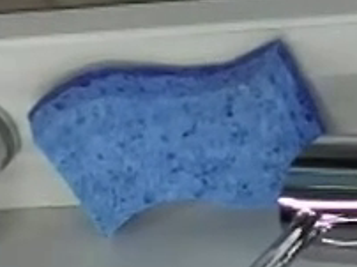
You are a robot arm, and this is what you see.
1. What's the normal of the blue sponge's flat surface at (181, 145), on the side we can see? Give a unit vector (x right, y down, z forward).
(-0.18, 0.59, -0.79)
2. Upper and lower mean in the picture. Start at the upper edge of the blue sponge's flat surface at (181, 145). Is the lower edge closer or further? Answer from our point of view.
further
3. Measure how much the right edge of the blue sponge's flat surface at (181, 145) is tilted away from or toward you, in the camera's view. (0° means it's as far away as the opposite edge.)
13 degrees toward me
